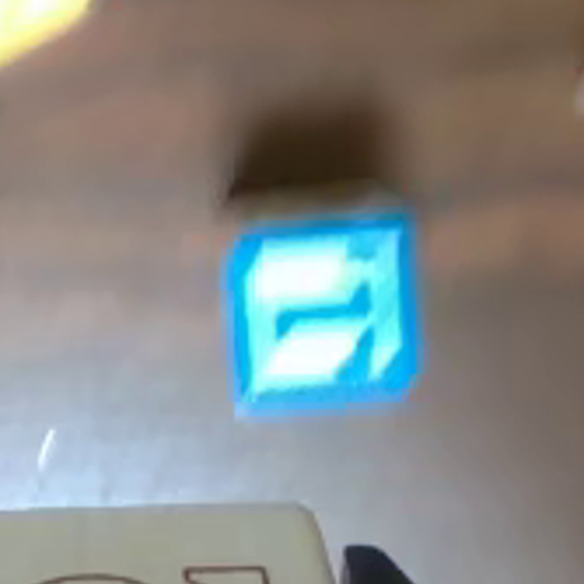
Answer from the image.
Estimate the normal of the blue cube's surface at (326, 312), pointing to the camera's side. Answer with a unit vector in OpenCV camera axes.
[0.09, 0.23, -0.97]

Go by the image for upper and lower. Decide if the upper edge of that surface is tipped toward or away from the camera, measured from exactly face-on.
toward the camera

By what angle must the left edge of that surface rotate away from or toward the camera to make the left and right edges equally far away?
turn it 7° away from the camera

